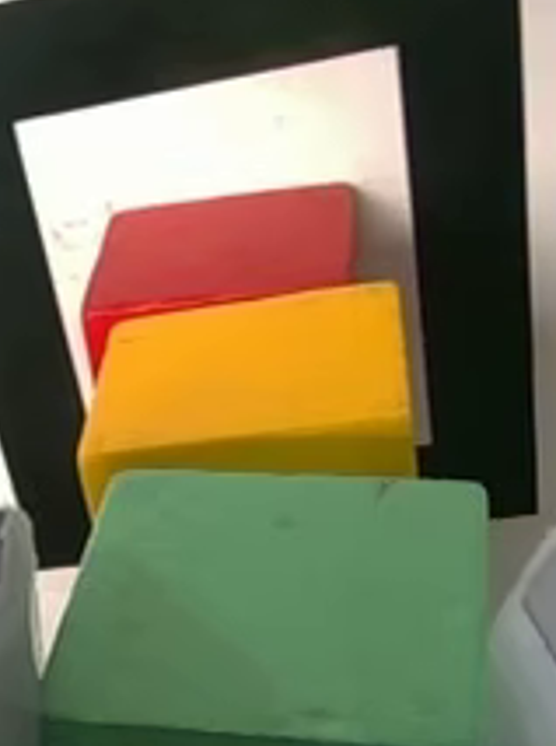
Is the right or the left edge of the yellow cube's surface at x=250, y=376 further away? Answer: Left
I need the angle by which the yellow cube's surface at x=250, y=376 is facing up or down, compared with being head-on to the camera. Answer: Up by 62°
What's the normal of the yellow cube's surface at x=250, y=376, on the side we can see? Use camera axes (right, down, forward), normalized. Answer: (-0.16, -0.87, -0.47)
